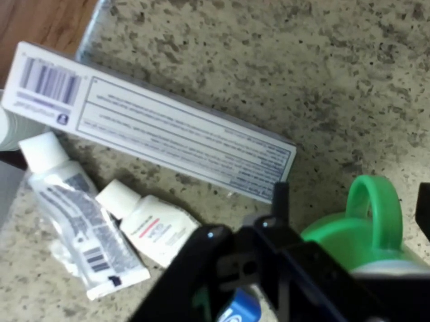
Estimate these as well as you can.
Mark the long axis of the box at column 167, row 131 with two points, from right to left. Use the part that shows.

column 286, row 177 and column 7, row 69

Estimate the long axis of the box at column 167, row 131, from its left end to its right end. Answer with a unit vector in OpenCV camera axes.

x=0.93, y=0.37, z=-0.04

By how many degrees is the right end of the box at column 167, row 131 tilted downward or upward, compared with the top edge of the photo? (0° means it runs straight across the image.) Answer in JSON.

{"direction": "down", "degrees": 21}

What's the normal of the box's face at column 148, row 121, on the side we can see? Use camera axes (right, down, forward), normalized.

x=-0.11, y=0.17, z=-0.98

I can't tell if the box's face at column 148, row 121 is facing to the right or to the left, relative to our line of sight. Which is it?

Left

